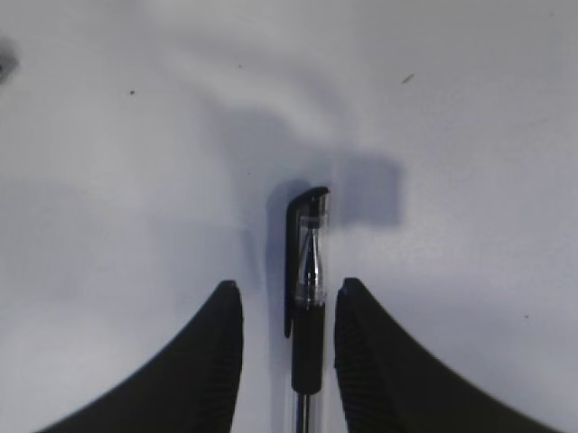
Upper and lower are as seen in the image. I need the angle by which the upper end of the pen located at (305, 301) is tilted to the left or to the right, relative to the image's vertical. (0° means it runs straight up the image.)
Left by 1 degree
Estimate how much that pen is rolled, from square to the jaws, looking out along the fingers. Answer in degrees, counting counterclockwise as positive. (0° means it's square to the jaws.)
1
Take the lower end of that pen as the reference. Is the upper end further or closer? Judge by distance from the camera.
Closer
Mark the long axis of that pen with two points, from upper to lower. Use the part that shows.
(303, 187) and (307, 432)
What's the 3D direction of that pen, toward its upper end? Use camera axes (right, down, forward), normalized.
x=-0.02, y=-0.97, z=-0.23
